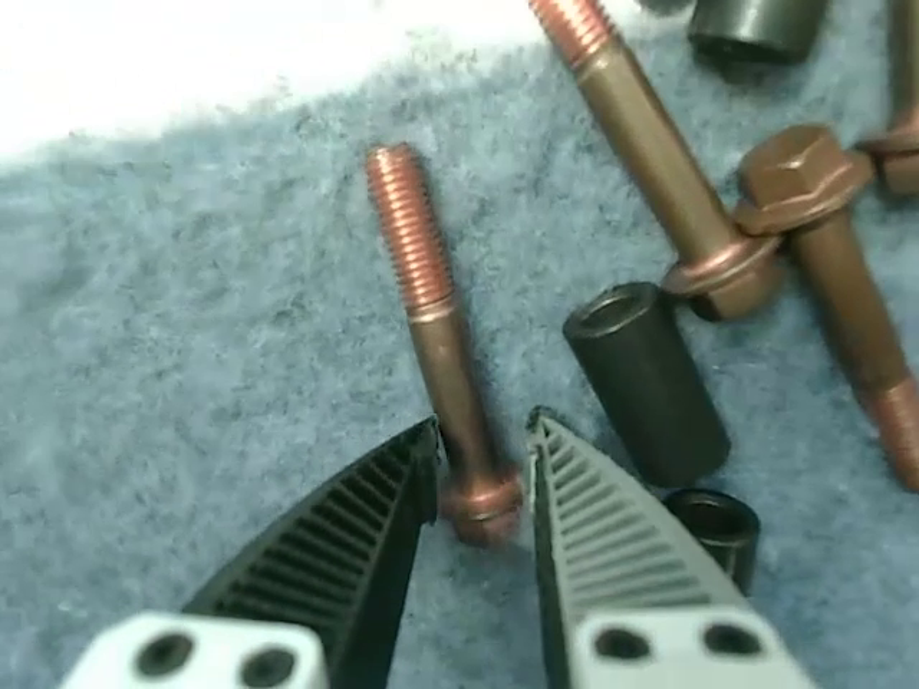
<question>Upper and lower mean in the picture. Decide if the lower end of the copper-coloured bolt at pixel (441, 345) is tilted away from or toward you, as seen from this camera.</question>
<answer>Away from me</answer>
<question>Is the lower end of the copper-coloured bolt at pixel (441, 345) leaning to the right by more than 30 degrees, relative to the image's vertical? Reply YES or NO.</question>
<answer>NO</answer>
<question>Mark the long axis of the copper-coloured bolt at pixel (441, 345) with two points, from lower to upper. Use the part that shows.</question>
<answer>(494, 544) and (388, 145)</answer>
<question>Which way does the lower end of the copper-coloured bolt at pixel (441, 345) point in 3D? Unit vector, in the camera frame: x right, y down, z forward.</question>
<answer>(0.24, 0.94, 0.25)</answer>
